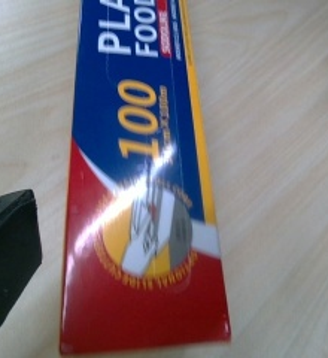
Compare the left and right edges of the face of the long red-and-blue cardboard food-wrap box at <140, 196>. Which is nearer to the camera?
Left
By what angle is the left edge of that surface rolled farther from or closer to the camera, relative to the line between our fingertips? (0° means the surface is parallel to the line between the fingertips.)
Closer by 13°
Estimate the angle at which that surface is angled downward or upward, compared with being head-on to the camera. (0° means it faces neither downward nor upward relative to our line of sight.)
Up by 23°
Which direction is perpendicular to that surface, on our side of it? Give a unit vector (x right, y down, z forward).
[0.22, -0.43, -0.88]
